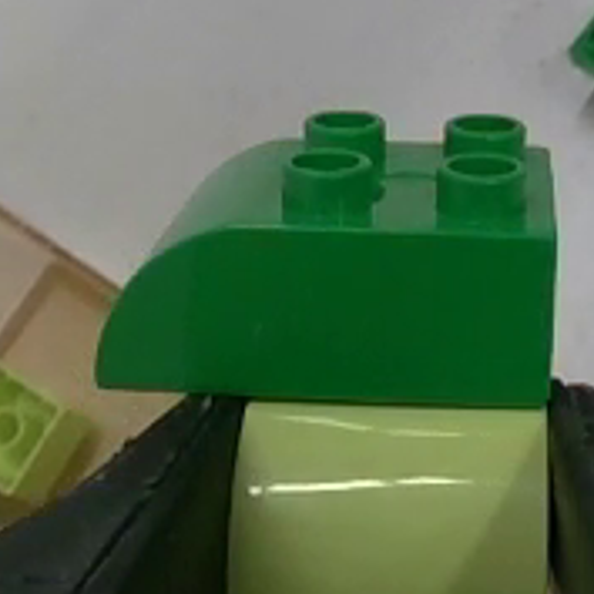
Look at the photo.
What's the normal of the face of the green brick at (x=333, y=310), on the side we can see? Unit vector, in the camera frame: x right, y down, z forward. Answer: x=-0.23, y=0.24, z=-0.94
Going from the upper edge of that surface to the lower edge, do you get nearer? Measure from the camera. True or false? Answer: False
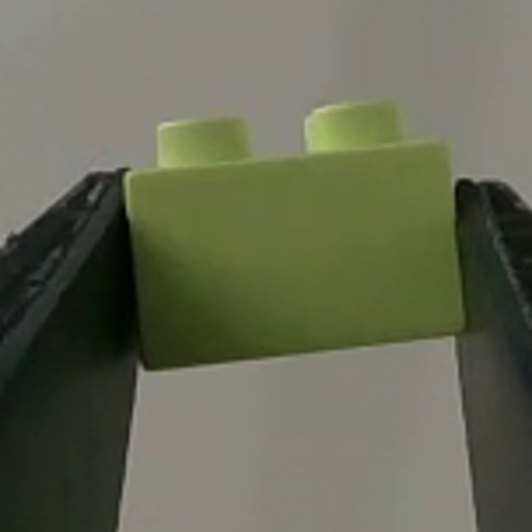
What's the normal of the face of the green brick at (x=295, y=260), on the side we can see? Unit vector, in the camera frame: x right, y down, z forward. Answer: x=0.01, y=0.09, z=-1.00
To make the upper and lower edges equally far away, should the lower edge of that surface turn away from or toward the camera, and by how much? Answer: Turn it toward the camera by 5°
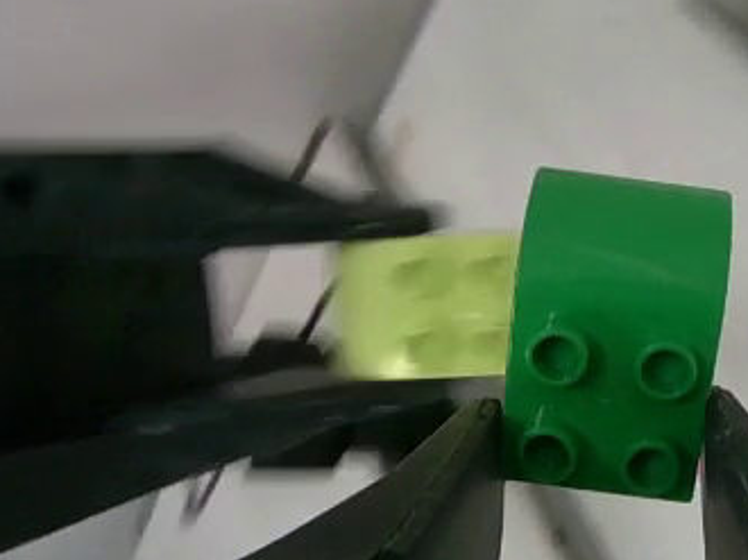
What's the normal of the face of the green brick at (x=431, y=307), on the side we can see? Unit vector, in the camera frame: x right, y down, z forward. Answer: x=-0.25, y=0.16, z=-0.95
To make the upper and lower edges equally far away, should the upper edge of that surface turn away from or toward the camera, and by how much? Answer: Turn it away from the camera by 11°
